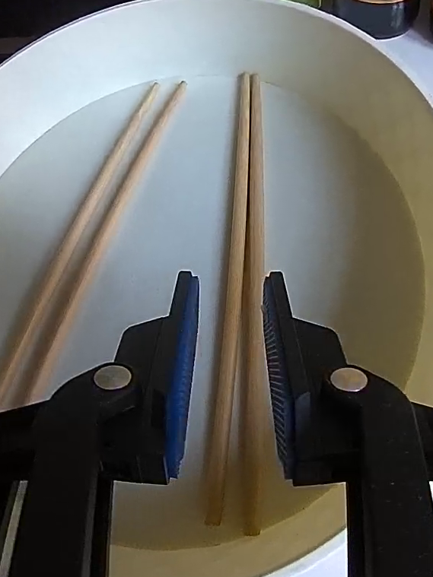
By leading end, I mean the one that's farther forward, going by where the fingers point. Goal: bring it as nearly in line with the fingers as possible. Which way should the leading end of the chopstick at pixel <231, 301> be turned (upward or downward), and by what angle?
turn it downward by 45°
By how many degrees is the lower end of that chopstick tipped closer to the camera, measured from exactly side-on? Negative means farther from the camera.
20
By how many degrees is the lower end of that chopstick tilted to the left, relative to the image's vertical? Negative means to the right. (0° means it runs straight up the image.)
5
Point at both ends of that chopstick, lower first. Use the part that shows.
<212, 525> and <248, 74>
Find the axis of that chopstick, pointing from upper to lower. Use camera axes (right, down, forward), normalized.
[-0.09, 0.95, -0.30]
